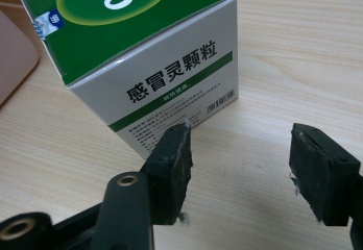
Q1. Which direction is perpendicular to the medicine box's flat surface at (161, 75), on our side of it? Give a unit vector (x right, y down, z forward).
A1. x=0.52, y=0.68, z=-0.52

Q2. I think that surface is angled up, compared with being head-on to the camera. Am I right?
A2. No

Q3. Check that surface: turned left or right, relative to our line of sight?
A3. Right

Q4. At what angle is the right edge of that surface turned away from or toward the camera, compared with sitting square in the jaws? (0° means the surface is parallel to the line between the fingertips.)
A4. 37 degrees away

